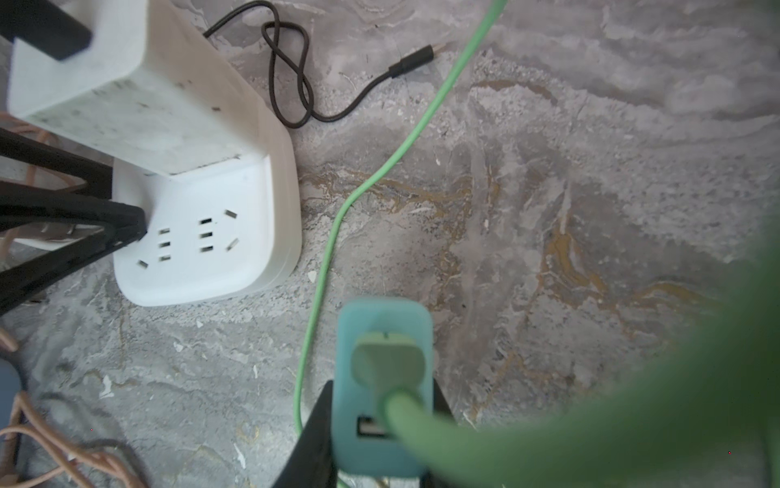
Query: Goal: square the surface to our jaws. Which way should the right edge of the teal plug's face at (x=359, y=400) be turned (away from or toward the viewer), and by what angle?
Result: Turn it away from the viewer by 4°.
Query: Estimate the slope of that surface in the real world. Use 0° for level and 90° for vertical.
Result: 10°.
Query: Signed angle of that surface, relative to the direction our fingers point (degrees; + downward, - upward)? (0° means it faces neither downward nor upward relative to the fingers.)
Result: -36
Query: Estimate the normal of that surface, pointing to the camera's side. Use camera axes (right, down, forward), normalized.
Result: [0.01, -0.15, -0.99]
